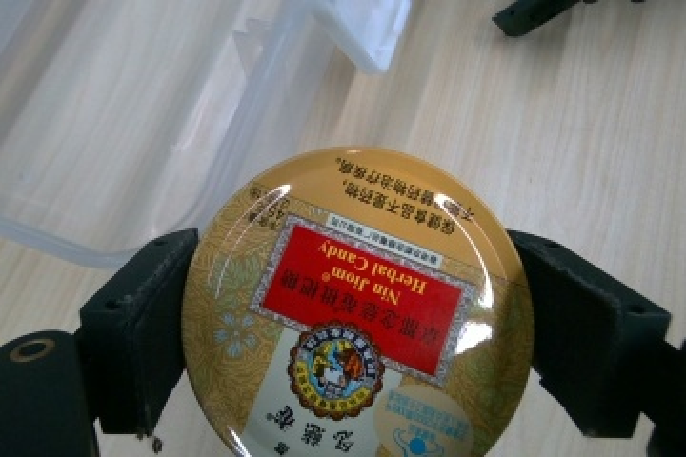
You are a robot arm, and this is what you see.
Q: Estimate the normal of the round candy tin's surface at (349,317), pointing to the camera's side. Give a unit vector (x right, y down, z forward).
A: x=0.05, y=-0.13, z=-0.99
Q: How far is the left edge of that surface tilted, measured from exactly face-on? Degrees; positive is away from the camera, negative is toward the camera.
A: -4
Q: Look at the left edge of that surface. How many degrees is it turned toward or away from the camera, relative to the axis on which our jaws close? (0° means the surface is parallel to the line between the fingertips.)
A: 1° away.
